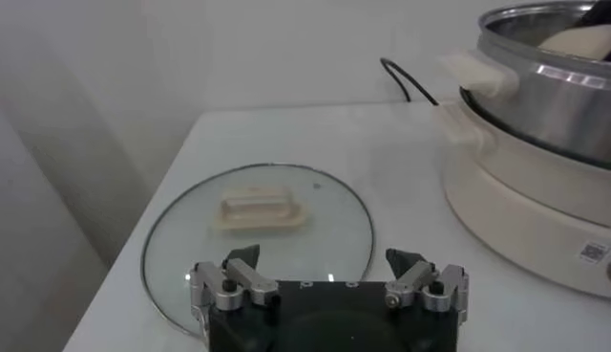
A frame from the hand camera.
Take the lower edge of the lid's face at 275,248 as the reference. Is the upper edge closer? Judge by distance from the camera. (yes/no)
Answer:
no
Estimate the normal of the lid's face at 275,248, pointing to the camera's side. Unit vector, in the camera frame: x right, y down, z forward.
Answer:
[-0.03, -0.78, -0.62]
